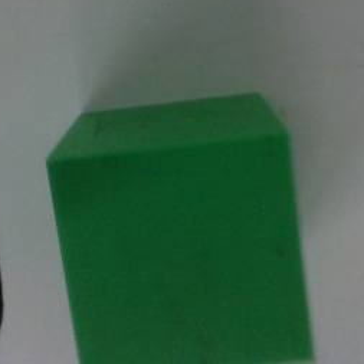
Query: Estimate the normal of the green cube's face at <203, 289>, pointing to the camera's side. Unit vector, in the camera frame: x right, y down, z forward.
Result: [0.01, 0.27, -0.96]
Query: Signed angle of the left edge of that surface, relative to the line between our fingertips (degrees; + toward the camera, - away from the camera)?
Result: -1
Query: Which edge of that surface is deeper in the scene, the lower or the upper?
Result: the lower edge
